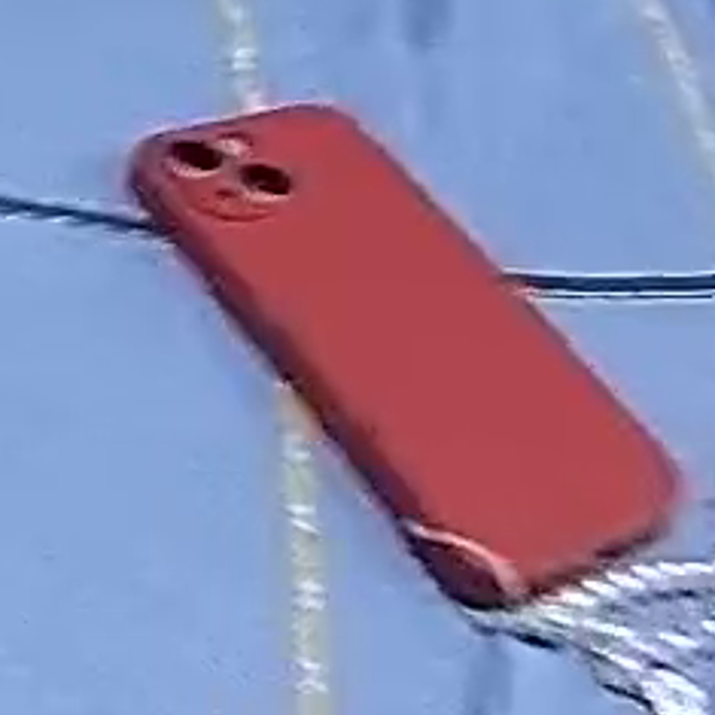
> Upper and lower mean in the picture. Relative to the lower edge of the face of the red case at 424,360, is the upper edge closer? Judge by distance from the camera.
no
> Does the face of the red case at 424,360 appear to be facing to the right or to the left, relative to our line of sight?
to the right
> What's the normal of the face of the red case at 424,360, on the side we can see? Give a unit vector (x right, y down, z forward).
(0.34, -0.71, -0.61)
